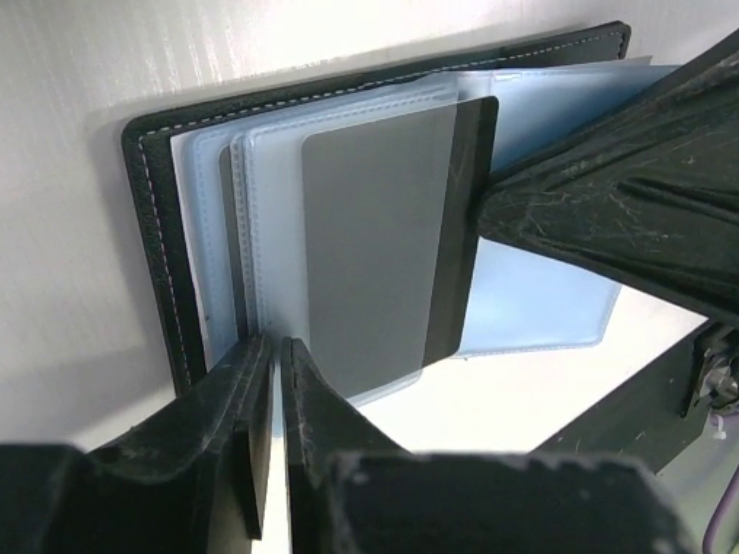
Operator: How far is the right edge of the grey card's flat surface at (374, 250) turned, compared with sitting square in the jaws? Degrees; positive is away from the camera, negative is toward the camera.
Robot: 28
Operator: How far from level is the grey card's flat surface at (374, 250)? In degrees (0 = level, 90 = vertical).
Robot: 3°
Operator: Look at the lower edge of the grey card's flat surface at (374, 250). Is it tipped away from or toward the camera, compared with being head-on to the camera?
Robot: away from the camera
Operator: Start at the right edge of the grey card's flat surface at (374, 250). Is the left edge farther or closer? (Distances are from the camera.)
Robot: closer
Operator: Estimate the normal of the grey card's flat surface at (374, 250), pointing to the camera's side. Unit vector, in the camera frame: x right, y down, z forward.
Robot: (0.55, 0.45, -0.70)
